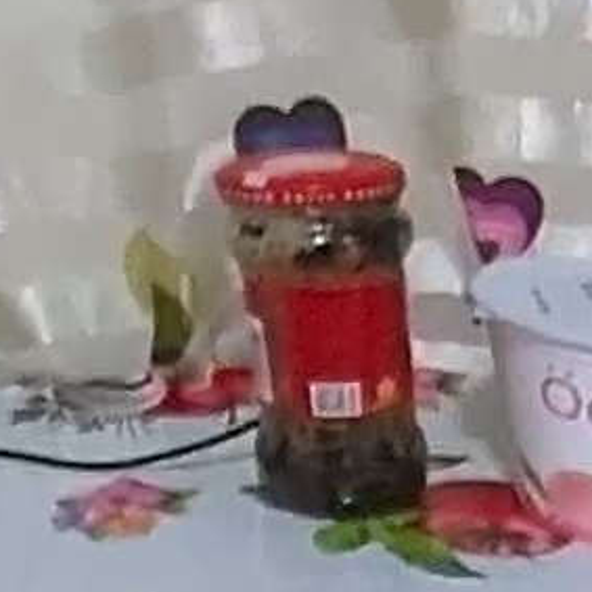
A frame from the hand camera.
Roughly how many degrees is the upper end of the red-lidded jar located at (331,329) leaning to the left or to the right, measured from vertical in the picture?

To the left by 6 deg

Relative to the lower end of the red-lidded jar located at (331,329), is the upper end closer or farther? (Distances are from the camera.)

Closer

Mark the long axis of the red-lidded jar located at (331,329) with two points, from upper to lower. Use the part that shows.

(307,148) and (348,513)

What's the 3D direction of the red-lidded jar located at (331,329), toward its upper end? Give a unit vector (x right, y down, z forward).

x=-0.08, y=-0.95, z=-0.30

